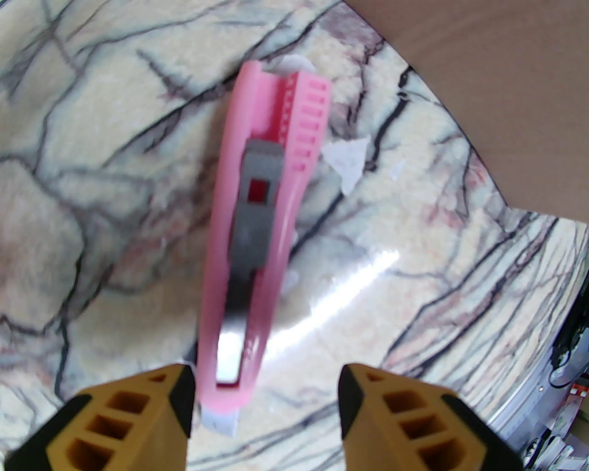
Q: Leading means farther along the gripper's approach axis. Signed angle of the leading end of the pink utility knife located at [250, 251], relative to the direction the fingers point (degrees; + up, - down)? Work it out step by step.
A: Ends: upper [285, 66]; lower [218, 432]
Axis, lower to upper (right, down, forward): (0.20, -0.97, -0.17)
Fingers: (-0.12, -0.48, 0.87)
Result: 73
